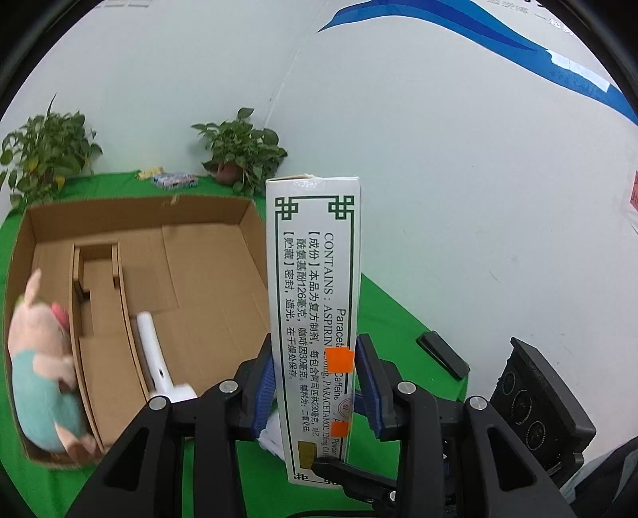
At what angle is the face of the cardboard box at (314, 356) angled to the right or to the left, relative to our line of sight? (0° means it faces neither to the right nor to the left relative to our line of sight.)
11° left

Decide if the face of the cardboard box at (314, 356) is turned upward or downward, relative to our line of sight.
Down

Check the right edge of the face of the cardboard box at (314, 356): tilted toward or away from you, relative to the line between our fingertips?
Toward

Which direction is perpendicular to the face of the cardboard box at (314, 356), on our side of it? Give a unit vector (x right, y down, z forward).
x=-0.15, y=0.09, z=-0.99

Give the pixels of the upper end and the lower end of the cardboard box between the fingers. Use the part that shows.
(314, 176) and (316, 486)

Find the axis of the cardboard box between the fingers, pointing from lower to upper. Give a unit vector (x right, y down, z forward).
x=0.00, y=-1.00, z=-0.10

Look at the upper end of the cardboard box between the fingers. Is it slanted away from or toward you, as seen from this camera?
Toward

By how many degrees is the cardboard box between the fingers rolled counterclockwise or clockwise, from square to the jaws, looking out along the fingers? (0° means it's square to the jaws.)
0°

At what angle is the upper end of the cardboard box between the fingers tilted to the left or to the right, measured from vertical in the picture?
0°

